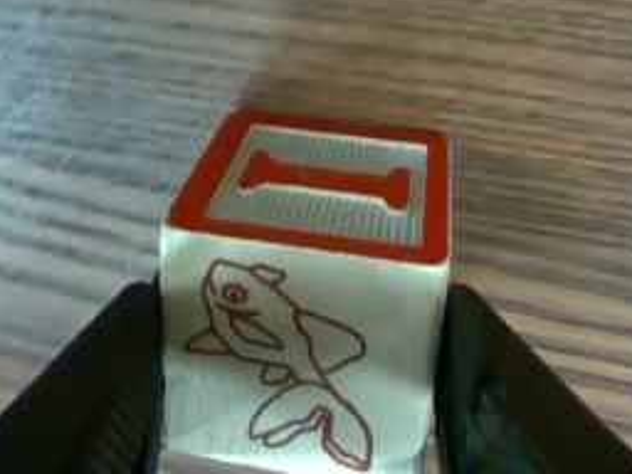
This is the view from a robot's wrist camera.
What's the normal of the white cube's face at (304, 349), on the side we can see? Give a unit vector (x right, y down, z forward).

[-0.12, 0.49, -0.86]

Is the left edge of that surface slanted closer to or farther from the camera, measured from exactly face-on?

Farther

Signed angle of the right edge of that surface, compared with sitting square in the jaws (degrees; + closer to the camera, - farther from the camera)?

8

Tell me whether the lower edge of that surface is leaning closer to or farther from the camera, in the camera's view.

Farther

